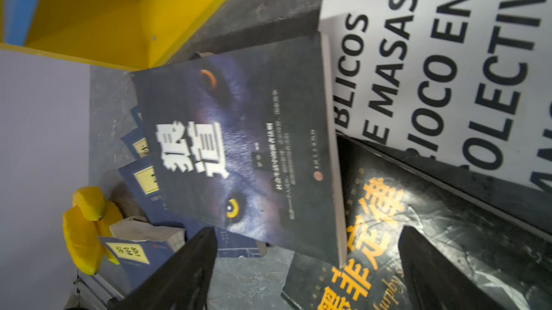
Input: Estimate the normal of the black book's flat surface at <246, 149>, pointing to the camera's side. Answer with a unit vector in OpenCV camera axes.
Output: [-0.58, 0.34, -0.74]
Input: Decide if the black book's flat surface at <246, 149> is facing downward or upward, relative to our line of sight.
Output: Down
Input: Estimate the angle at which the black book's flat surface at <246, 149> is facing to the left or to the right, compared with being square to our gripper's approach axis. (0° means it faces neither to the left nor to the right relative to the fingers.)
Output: Left by 29°
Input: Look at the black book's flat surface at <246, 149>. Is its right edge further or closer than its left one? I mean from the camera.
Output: Closer
